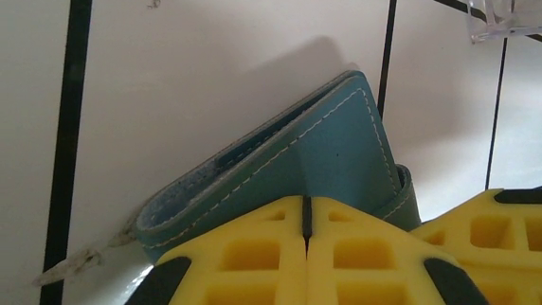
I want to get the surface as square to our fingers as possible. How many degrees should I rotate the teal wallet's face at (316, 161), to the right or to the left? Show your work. Normal (right, down, forward): (0.56, 0.22, -0.80)
Fingers: (0.07, -0.61, 0.79)
Result: turn it to the left by 41 degrees
